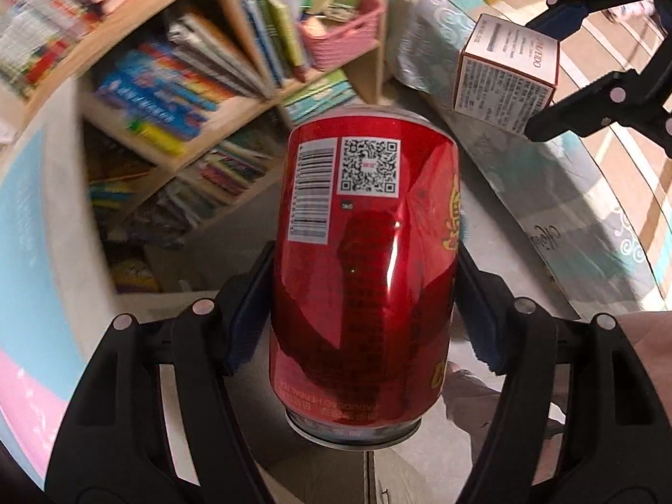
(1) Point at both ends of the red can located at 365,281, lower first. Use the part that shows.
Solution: 348,450 and 381,107
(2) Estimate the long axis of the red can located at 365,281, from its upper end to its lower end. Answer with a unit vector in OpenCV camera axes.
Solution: (-0.10, 0.99, 0.02)
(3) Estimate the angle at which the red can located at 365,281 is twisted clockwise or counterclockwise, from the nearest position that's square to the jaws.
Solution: Clockwise by 6°.
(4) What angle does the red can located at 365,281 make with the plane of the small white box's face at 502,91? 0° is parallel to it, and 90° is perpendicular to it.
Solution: 64°.
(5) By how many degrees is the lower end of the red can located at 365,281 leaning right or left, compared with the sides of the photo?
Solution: Left by 5°.
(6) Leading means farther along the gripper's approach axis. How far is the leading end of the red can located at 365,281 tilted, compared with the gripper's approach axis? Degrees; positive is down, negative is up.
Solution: -61
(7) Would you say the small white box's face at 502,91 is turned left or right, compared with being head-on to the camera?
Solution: Left.
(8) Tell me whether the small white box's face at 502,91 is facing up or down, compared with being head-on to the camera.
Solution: Down.
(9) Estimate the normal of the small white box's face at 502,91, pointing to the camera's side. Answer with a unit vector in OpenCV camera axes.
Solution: (-0.48, 0.86, -0.18)
